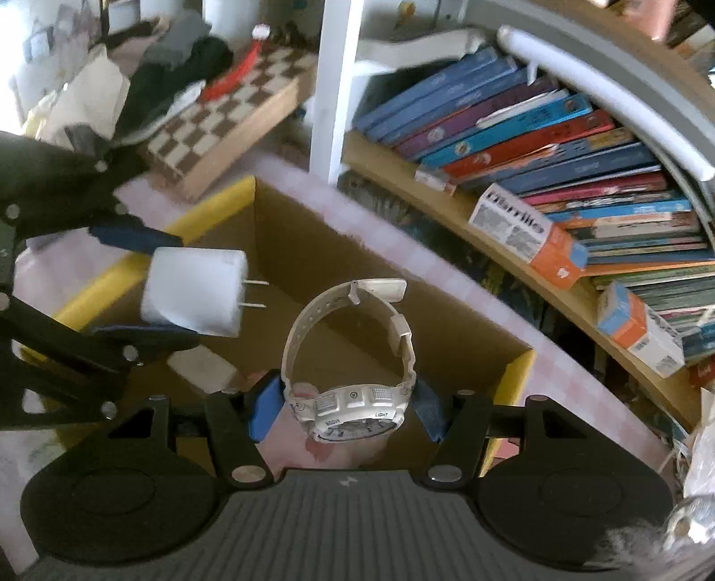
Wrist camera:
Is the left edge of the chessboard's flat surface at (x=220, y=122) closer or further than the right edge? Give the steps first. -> Normal (right, down, forward): [-0.12, -0.31, -0.94]
Result: further
